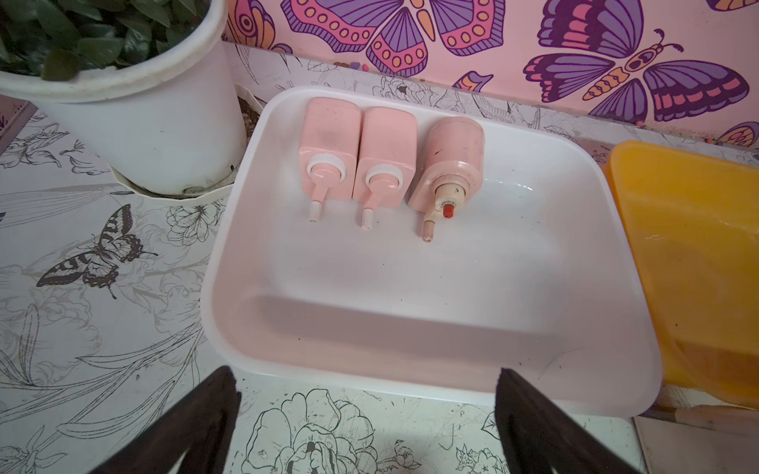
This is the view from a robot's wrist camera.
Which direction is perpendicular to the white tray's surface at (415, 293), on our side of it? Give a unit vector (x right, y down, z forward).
(0.17, -0.37, -0.91)
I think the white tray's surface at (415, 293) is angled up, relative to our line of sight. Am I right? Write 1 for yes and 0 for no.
1
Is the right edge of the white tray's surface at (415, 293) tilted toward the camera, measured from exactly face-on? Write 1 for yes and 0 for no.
0
